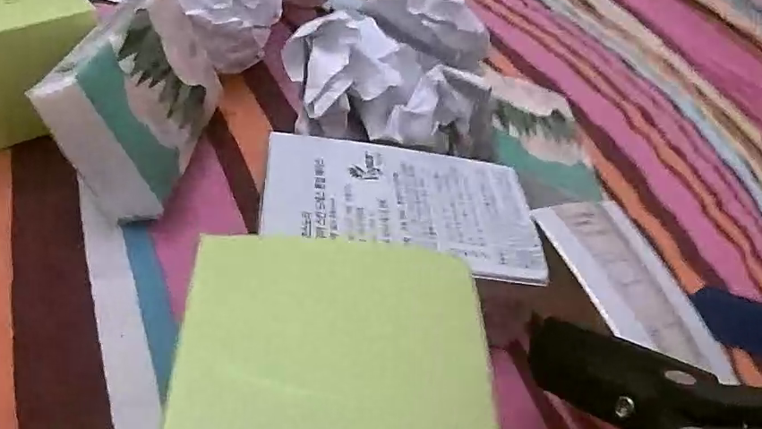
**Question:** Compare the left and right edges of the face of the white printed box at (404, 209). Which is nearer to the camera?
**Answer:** Left.

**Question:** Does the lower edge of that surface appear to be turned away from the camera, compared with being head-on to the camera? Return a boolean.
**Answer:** False

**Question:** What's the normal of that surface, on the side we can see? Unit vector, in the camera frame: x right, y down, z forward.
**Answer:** [0.25, -0.69, -0.68]

